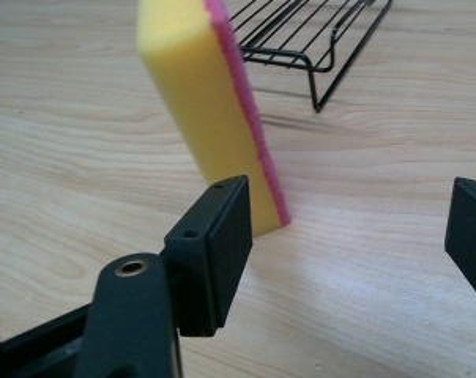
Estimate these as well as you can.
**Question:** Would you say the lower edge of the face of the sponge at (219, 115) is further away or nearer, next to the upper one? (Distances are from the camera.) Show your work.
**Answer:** Normal (right, down, forward): [0.19, 0.68, -0.70]
Result: further away

